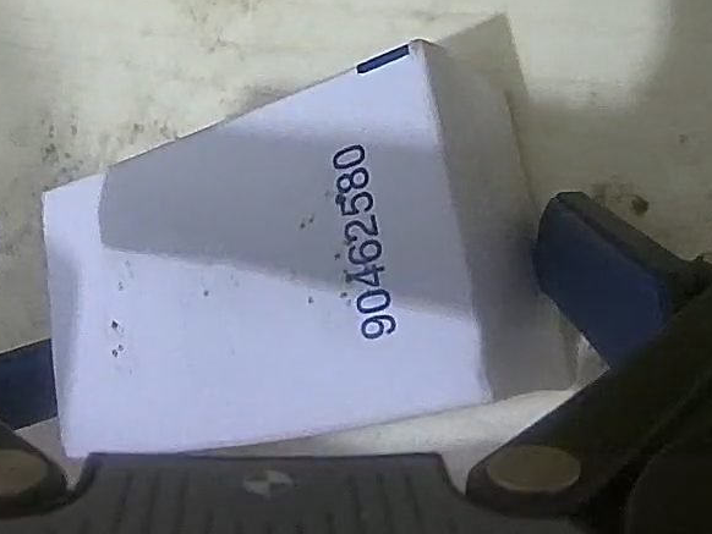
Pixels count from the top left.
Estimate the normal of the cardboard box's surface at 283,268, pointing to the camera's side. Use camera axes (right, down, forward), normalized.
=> [-0.57, -0.05, -0.82]
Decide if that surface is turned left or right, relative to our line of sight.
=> left
